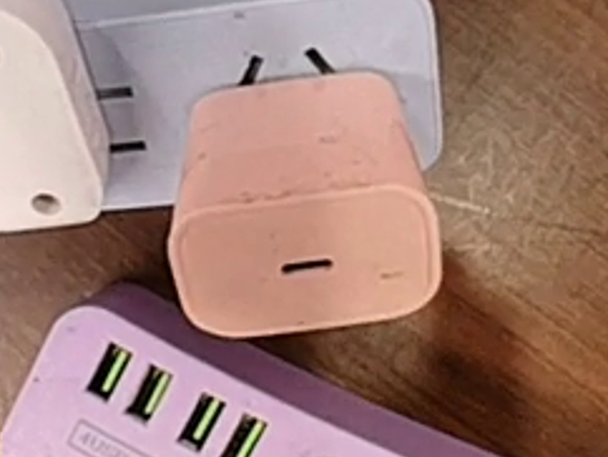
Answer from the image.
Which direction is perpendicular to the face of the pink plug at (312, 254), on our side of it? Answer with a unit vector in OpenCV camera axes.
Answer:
(0.02, 0.55, -0.83)
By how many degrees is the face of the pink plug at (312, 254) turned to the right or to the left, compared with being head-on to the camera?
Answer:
2 degrees right
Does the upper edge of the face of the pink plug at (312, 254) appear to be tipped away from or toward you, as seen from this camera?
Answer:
toward
